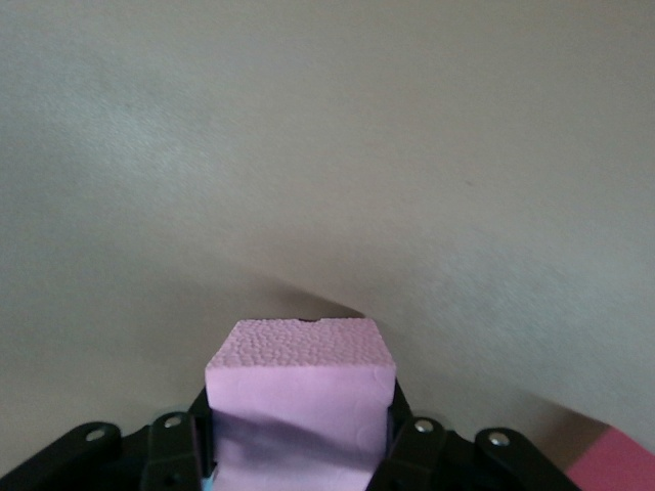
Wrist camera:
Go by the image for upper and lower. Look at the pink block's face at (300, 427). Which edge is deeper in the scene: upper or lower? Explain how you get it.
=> Normal (right, down, forward): [0.06, 0.12, -0.99]
Result: the lower edge
